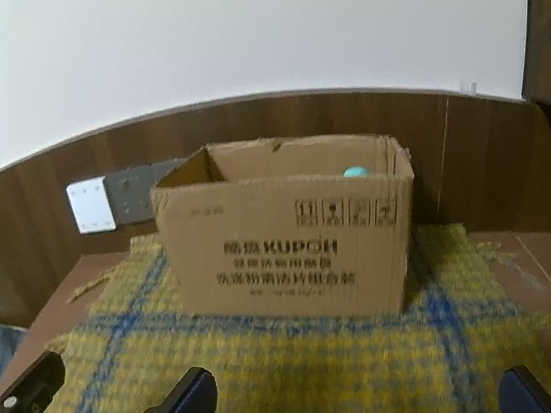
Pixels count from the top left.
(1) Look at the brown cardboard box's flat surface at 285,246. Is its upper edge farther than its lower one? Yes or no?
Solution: No
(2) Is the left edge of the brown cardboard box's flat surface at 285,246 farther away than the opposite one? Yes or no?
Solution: Yes
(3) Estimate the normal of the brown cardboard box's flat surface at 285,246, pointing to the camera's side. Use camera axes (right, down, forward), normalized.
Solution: x=-0.20, y=0.43, z=-0.88
